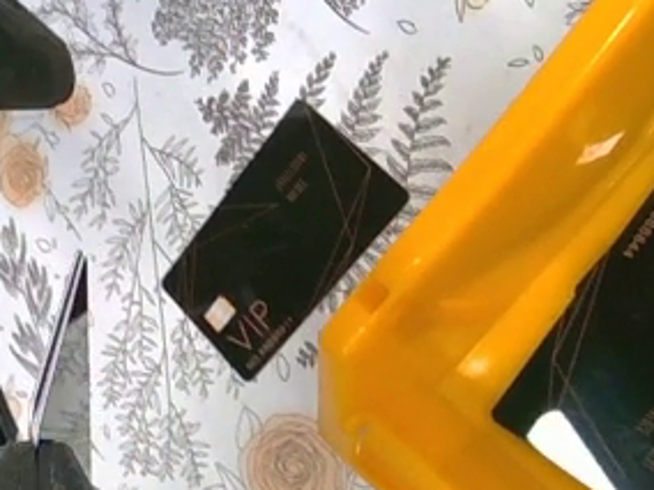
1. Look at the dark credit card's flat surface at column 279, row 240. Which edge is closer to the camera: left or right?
The right edge.
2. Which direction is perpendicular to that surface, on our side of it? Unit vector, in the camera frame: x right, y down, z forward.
[-0.44, -0.04, -0.90]
